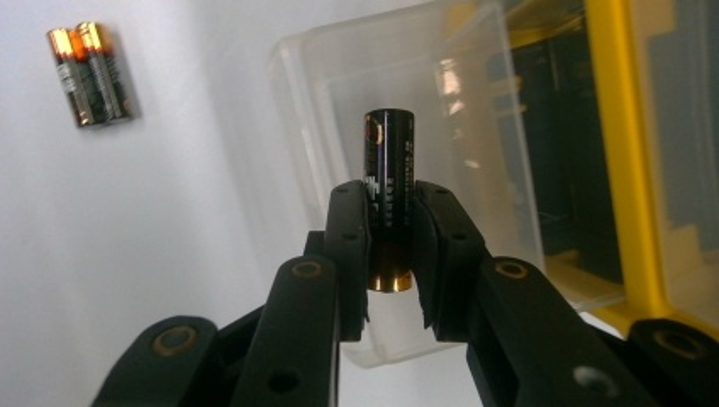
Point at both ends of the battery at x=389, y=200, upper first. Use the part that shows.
x=388, y=109 and x=391, y=291
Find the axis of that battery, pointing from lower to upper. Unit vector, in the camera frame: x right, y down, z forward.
[-0.02, -1.00, -0.05]
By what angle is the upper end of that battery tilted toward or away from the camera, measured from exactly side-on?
3 degrees toward the camera
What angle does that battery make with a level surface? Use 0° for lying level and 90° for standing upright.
5 degrees
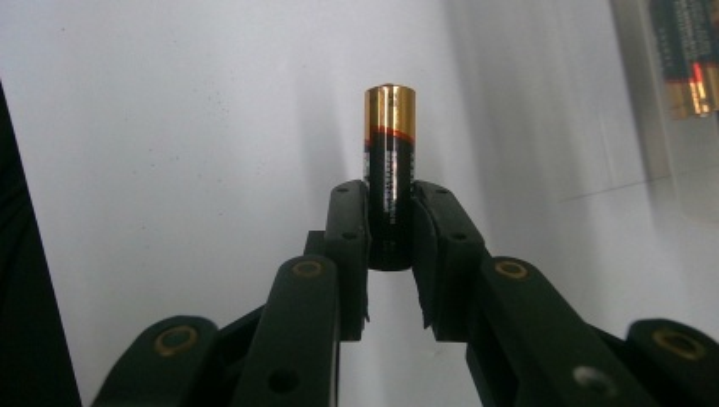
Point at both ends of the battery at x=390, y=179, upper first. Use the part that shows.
x=389, y=85 and x=390, y=270
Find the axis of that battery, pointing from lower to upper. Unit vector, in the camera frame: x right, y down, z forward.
[-0.02, -0.98, -0.17]
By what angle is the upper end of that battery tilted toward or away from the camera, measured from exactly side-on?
7 degrees toward the camera
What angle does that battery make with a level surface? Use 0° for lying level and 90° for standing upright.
8 degrees
